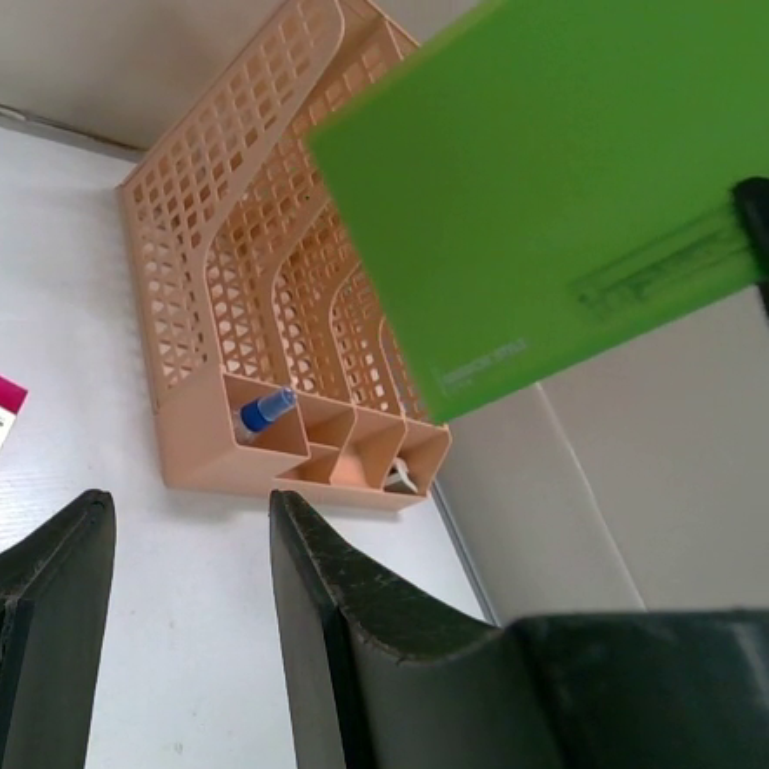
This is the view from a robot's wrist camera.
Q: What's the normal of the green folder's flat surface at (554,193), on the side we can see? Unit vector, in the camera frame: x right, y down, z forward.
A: x=-0.23, y=-0.04, z=-0.97
